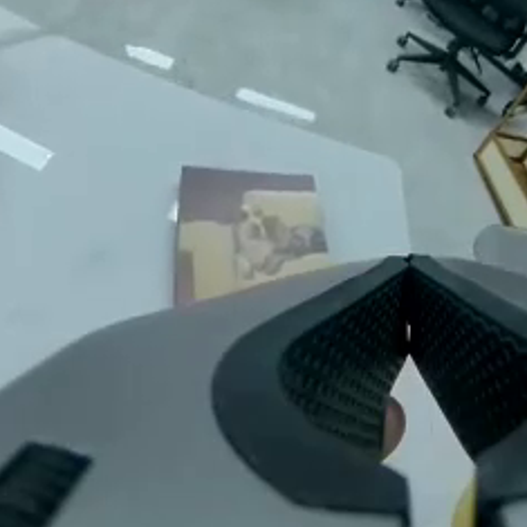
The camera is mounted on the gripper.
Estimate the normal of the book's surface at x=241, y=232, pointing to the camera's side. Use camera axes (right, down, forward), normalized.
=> (0.18, -0.36, -0.92)
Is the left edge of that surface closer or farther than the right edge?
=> closer
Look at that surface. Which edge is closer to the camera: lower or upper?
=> lower
